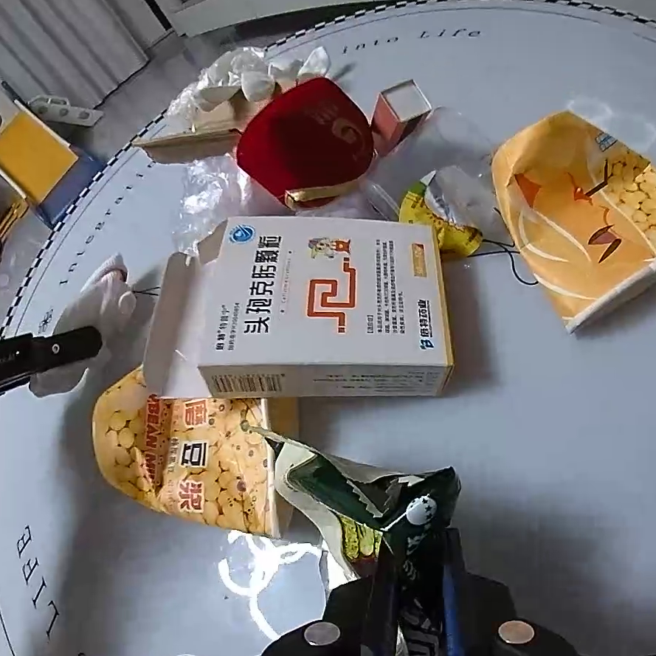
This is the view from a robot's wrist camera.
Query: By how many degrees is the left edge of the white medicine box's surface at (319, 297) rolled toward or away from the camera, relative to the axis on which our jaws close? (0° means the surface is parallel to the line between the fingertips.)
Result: 12 degrees toward the camera
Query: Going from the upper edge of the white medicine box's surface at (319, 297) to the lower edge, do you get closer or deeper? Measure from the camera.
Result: closer
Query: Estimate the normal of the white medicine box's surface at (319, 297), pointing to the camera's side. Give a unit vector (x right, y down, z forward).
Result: x=0.02, y=-0.52, z=-0.85
